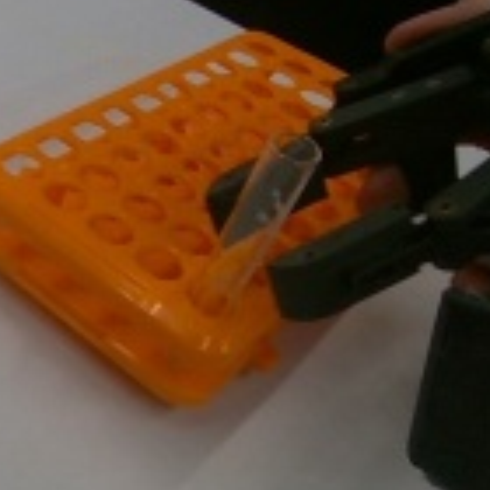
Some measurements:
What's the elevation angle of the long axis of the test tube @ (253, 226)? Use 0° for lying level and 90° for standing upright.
83 degrees.
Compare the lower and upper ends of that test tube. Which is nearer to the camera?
Upper.
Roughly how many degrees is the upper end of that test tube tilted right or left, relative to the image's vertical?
27 degrees right.
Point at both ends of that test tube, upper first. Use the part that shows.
(301, 134) and (208, 313)
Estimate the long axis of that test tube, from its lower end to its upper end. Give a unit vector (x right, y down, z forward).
x=0.33, y=-0.68, z=-0.66
